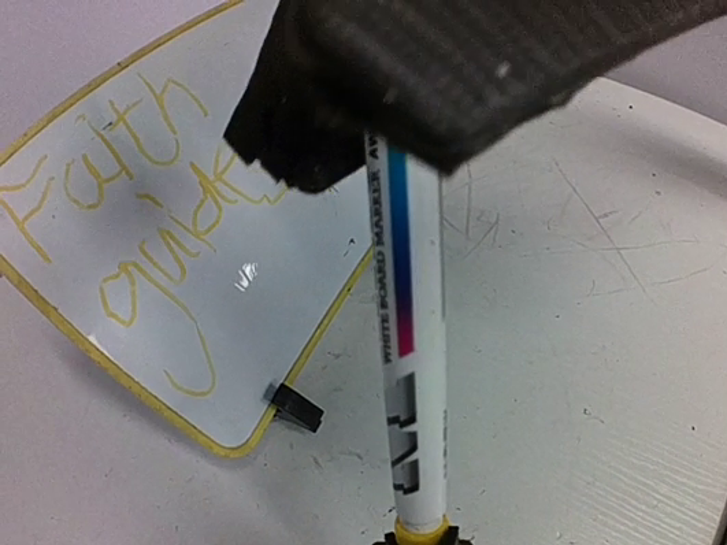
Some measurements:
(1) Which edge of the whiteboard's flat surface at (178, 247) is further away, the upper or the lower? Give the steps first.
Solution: Normal (right, down, forward): [0.65, -0.18, -0.74]
Result: upper
